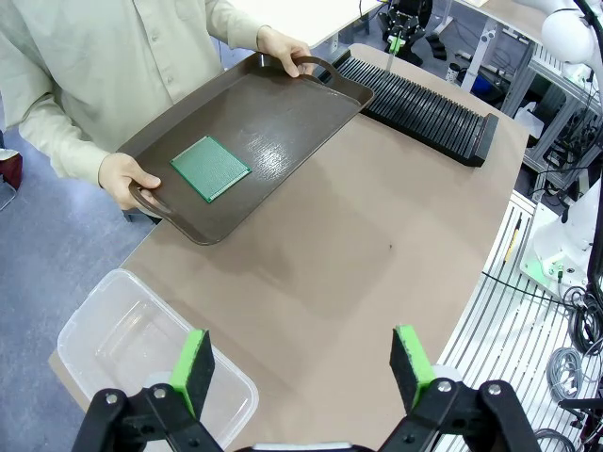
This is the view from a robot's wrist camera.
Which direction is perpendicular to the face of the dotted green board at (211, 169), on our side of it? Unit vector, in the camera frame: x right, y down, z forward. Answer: [-0.04, -0.49, -0.87]
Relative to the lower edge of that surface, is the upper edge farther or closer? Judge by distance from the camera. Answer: farther
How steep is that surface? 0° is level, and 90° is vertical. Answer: 3 deg
